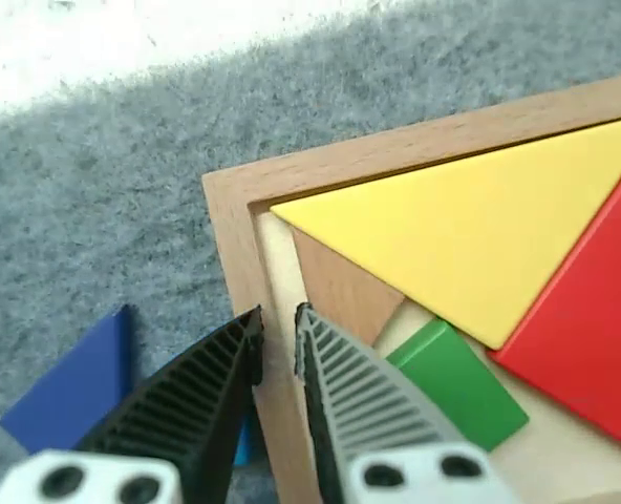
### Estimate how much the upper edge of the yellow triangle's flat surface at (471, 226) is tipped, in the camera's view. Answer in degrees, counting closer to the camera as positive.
4

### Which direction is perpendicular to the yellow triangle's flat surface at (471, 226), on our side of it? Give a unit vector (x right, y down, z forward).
x=0.00, y=0.12, z=-0.99

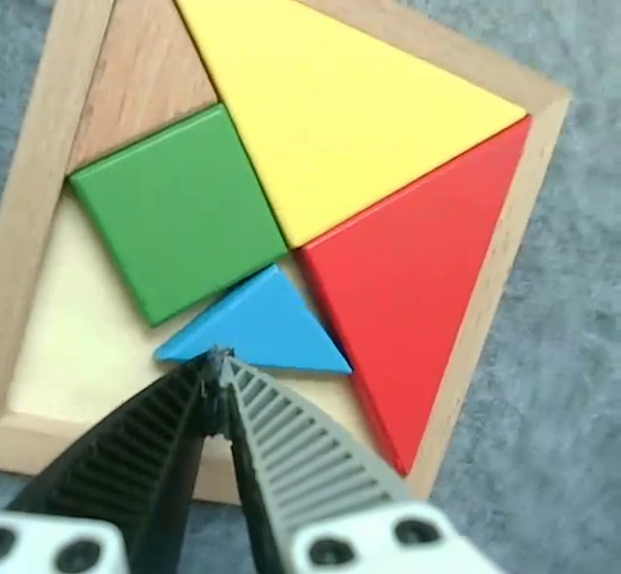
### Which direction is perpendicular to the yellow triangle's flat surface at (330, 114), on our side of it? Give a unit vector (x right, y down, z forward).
x=0.39, y=0.13, z=-0.91

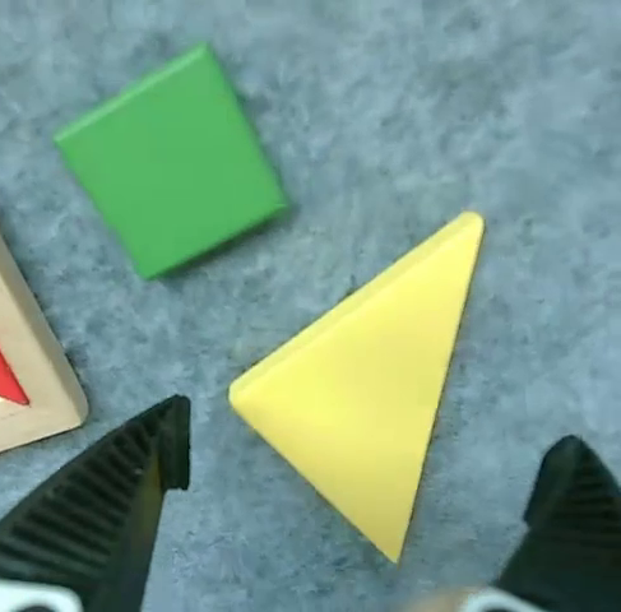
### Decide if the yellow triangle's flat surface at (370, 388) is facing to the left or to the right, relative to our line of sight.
right

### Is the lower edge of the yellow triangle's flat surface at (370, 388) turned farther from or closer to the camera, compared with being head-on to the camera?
farther

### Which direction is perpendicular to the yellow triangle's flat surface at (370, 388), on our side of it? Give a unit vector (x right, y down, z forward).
x=0.16, y=0.37, z=-0.91

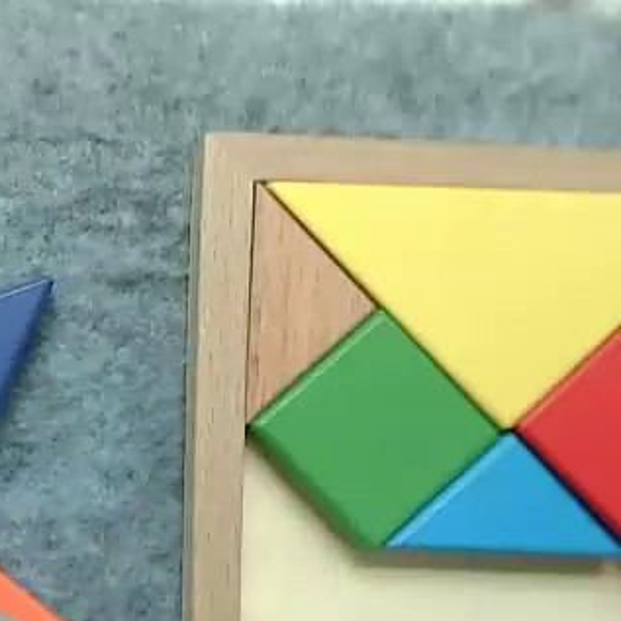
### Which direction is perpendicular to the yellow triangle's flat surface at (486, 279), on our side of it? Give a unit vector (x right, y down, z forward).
x=0.32, y=-0.20, z=-0.93

